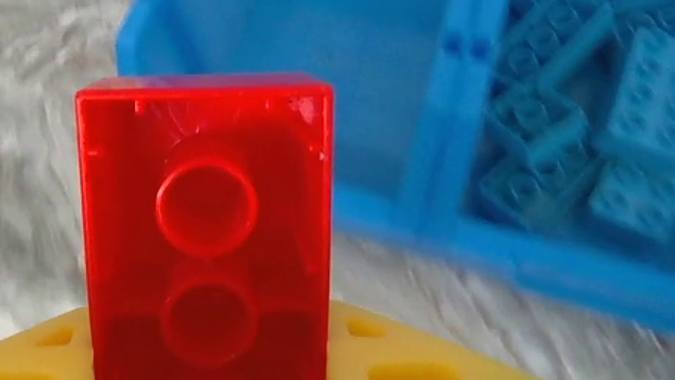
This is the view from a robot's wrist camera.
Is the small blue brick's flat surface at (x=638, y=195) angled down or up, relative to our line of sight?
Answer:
up
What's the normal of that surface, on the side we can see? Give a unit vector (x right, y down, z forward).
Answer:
x=-0.04, y=-0.29, z=-0.96
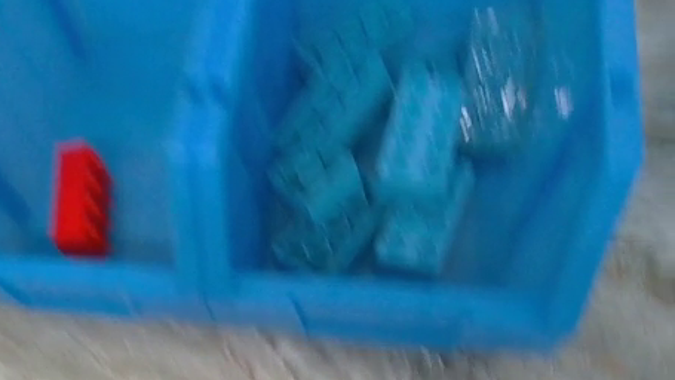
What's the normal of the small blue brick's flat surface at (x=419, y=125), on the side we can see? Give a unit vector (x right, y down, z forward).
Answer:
x=0.06, y=-0.56, z=-0.83
